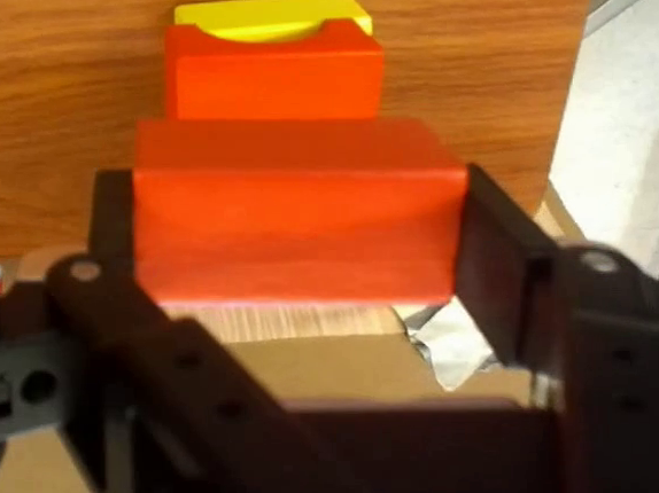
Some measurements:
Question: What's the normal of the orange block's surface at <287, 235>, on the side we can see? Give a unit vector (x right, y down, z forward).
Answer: (0.17, 0.46, -0.87)

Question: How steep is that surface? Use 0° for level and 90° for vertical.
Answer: 10°.

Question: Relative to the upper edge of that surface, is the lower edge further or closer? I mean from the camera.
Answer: Further.

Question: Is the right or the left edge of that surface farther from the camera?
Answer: The right edge.

